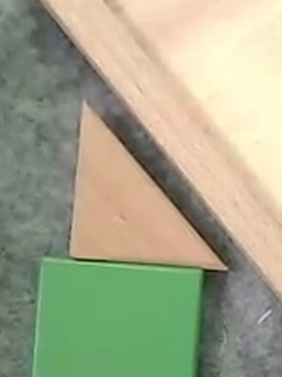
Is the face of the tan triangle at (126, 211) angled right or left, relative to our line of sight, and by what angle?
left by 6 deg
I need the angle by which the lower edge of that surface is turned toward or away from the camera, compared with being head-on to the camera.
toward by 7 deg
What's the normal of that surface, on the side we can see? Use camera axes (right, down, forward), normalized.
[-0.09, -0.14, -0.99]
